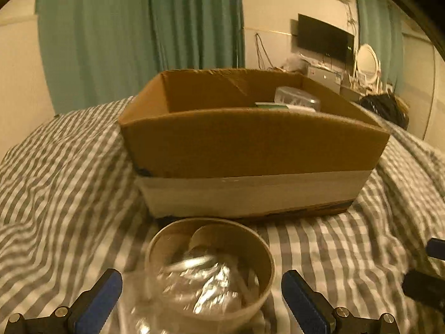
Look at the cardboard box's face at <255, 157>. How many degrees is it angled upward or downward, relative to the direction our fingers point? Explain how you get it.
Normal (right, down, forward): [0.16, 0.56, -0.81]
Fingers: [-0.12, -0.02, 0.99]
Result: 33 degrees downward
